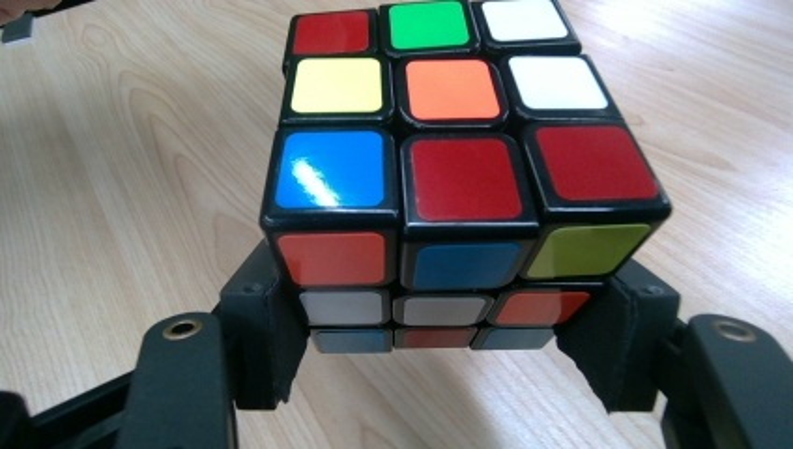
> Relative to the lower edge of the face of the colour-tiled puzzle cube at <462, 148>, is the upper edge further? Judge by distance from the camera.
yes
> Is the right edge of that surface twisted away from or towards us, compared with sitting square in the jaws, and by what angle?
0 deg
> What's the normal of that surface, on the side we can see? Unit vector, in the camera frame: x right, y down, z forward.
(0.00, -0.50, -0.87)
